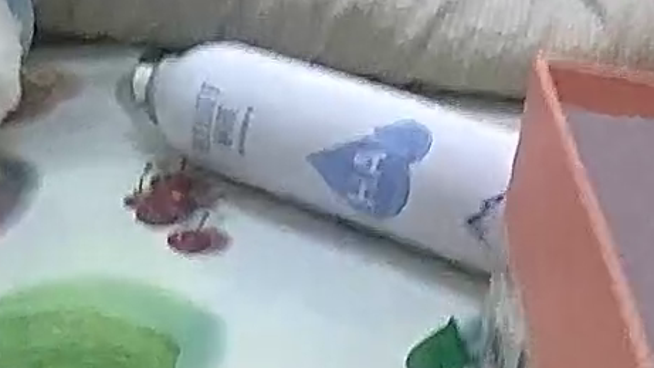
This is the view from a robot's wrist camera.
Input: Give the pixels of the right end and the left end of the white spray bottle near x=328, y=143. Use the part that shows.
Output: x=519, y=216 and x=134, y=78
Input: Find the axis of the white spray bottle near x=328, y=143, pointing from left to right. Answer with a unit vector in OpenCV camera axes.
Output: x=0.85, y=0.32, z=-0.41
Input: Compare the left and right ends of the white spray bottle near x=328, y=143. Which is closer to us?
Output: Right
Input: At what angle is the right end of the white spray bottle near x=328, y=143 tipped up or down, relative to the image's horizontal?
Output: Down by 20 degrees
